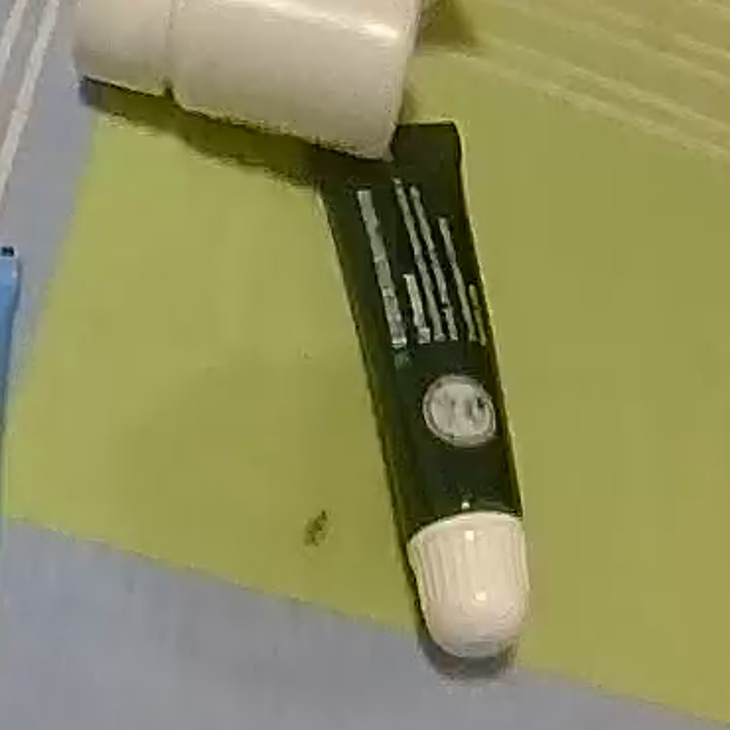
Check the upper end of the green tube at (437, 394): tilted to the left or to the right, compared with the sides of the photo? to the left
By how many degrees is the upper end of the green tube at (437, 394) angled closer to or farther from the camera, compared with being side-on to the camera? farther from the camera by 31 deg
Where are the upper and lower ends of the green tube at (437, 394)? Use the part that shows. (378, 130) and (481, 661)
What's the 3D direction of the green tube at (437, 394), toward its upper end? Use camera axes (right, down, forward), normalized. x=-0.15, y=-0.84, z=0.52
